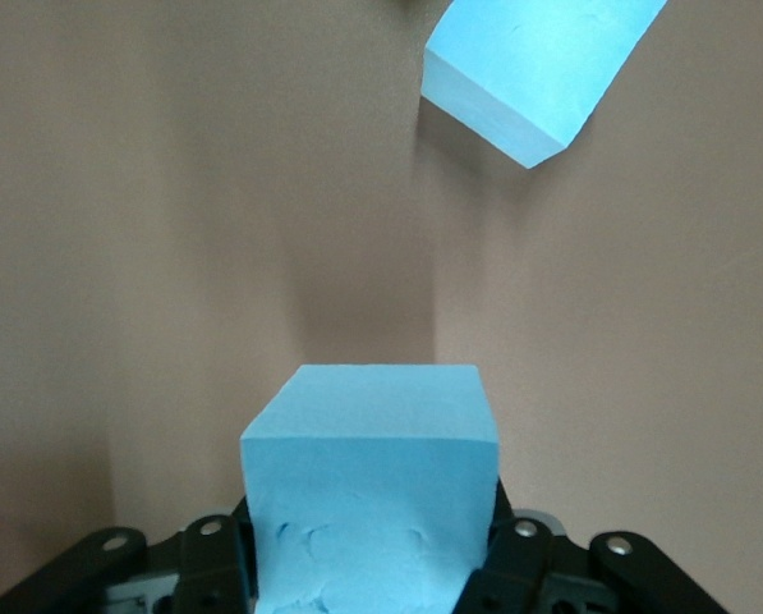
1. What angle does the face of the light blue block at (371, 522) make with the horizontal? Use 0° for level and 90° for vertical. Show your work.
Normal (right, down, forward): x=-0.07, y=0.18, z=-0.98
Up: x=-0.05, y=0.14, z=-0.99
Result: 3°
